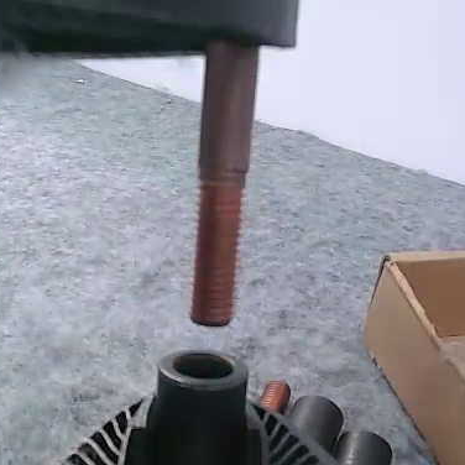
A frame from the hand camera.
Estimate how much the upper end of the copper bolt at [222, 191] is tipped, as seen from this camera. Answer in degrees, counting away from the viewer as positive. -3
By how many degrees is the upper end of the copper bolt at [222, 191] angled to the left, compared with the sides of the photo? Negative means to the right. -4
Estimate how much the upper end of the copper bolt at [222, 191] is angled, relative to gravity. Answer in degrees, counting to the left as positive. 1
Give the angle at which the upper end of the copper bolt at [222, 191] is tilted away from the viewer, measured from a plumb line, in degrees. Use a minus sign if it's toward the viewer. 19
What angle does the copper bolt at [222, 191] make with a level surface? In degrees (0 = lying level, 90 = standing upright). 71 degrees
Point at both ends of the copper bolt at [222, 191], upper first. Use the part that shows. [232, 43] and [212, 326]
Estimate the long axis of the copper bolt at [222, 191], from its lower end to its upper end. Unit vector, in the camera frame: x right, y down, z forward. [0.08, -0.99, -0.12]
